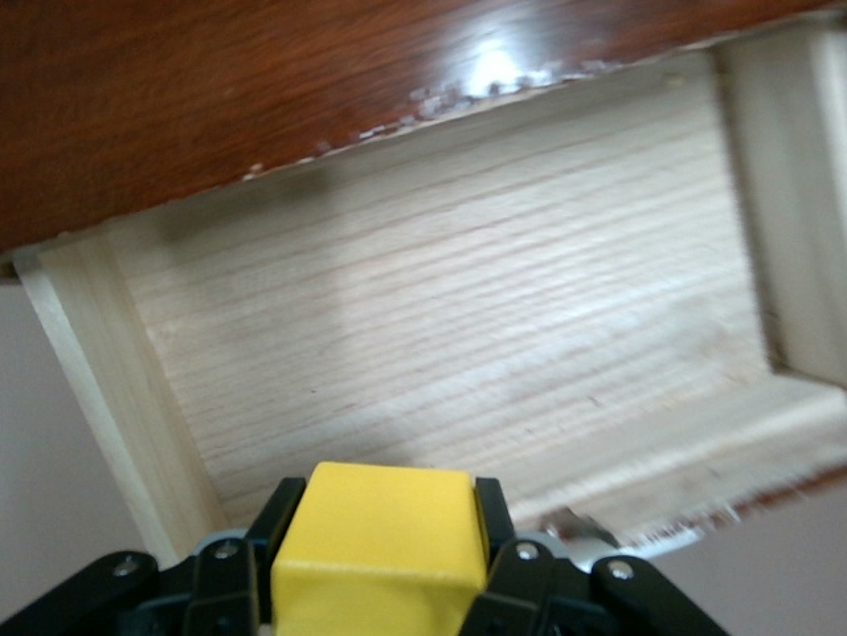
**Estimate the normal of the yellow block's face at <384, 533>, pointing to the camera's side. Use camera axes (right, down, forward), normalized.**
(0.02, -0.98, -0.21)

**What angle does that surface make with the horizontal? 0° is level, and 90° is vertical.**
85 degrees

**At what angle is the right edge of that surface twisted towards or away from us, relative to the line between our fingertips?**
2 degrees away

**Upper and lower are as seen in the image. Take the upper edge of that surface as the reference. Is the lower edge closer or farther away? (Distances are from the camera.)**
closer

